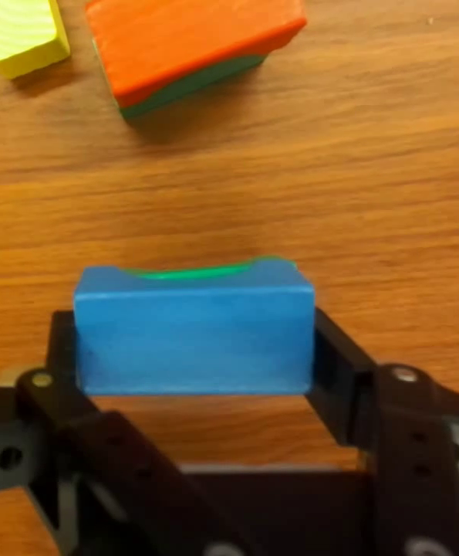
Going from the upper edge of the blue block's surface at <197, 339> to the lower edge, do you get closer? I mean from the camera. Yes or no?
No.

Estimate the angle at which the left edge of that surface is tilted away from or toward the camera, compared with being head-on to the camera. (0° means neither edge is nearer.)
Toward the camera by 6°.

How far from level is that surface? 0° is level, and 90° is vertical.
6°.

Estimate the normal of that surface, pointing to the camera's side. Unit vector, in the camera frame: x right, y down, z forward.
(0.15, 0.23, -0.96)

